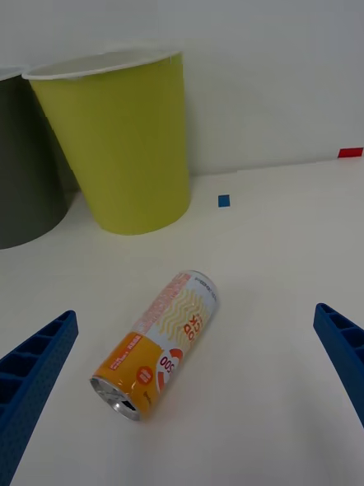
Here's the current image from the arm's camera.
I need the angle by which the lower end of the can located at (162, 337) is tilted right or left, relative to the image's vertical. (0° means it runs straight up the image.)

Left by 34 degrees.

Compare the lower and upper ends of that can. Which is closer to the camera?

The lower end.

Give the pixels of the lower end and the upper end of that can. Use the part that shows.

(113, 408) and (205, 275)

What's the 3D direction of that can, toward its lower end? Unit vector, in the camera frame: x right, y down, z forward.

x=-0.51, y=0.60, z=-0.62

